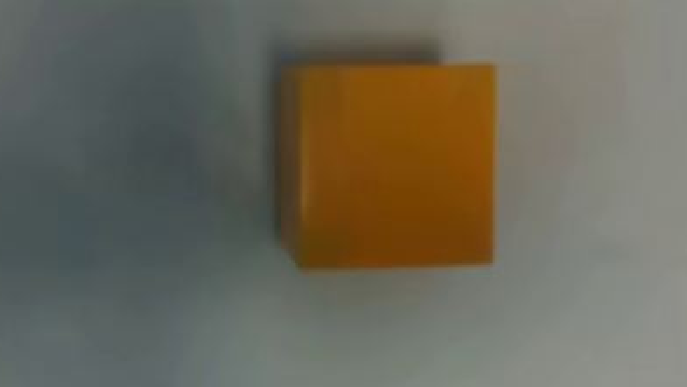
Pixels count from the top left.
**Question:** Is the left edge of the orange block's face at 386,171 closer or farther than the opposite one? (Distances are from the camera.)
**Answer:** Closer.

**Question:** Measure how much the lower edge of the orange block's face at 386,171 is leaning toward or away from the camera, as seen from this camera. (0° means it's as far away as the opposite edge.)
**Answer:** Away by 3 degrees.

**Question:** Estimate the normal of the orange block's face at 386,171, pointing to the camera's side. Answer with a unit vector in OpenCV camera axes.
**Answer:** (0.17, 0.08, -0.98)

